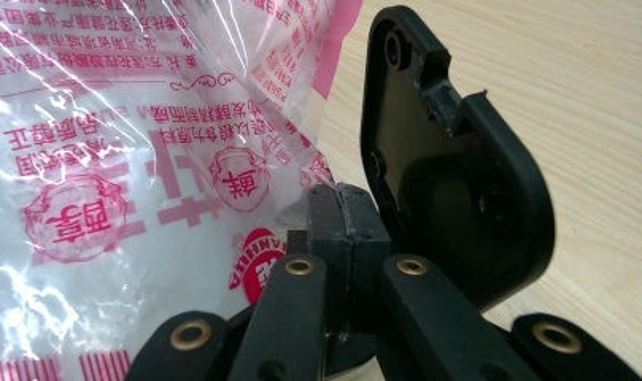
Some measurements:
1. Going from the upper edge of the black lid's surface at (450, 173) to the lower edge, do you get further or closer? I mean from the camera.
Further
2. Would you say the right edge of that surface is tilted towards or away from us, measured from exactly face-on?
Towards us
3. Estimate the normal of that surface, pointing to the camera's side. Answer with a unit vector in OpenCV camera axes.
[-0.95, 0.29, -0.09]
